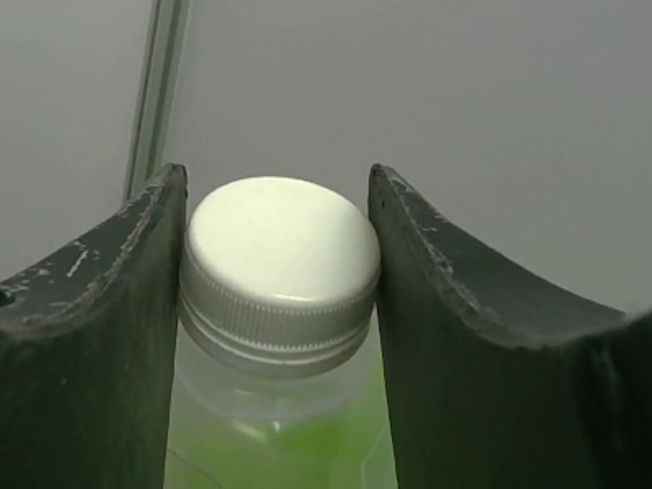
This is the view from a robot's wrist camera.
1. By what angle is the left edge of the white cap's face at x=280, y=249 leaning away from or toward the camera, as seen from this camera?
10 deg toward
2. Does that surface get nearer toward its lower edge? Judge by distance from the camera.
yes
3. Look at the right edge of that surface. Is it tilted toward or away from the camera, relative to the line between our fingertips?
away
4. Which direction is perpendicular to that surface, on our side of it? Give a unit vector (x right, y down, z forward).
(0.16, -0.73, -0.66)
